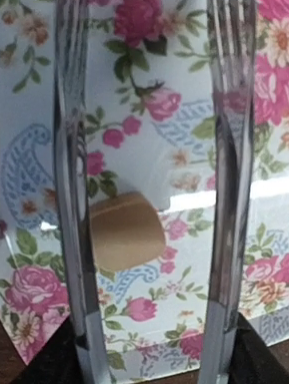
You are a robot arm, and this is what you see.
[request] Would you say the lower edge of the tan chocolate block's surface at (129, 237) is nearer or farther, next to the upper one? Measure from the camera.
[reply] farther
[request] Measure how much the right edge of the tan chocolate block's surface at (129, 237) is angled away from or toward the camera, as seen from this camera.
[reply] 4 degrees away
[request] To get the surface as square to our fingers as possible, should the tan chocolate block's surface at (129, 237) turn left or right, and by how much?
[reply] turn it 8 degrees left
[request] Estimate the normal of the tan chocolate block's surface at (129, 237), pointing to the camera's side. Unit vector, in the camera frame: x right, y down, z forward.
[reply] (0.10, 0.36, -0.93)
